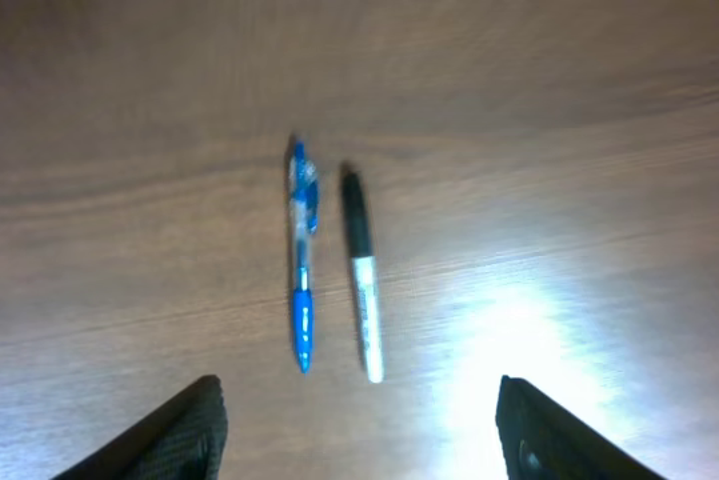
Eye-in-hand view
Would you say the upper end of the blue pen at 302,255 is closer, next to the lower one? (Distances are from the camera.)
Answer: yes
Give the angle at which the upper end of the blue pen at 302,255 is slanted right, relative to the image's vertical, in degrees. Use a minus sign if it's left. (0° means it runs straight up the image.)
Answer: 1
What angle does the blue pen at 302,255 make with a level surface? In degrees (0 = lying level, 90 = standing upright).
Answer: 1 degree
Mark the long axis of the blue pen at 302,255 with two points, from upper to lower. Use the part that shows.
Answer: 304,140 and 301,372
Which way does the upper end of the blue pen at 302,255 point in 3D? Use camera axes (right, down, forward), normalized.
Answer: x=0.04, y=-0.98, z=-0.19
